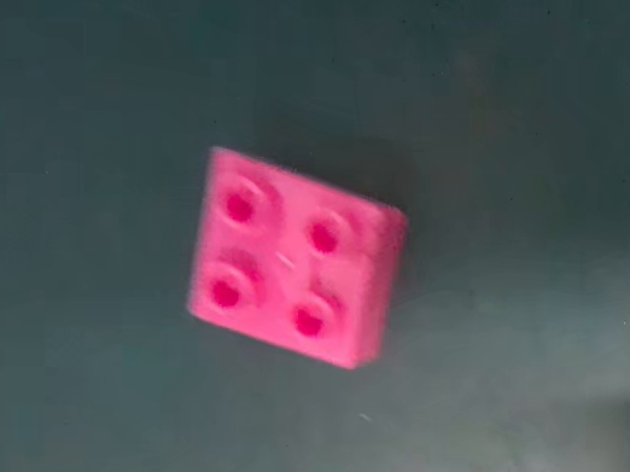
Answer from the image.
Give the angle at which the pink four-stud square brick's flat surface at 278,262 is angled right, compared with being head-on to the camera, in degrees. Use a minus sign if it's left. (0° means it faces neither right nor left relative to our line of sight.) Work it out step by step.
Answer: Normal (right, down, forward): x=-0.32, y=-0.01, z=-0.95
Result: -21
